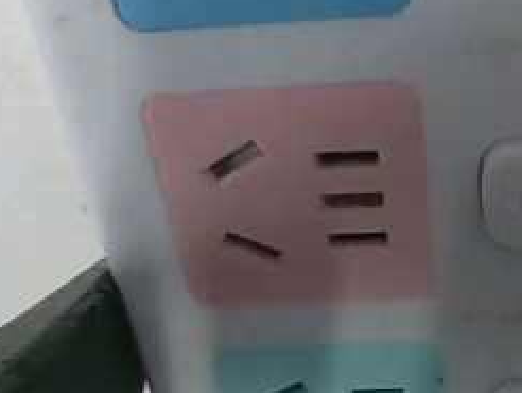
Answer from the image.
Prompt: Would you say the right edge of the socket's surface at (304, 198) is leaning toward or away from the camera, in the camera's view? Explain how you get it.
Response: Normal (right, down, forward): x=-0.17, y=0.56, z=-0.81
Result: toward

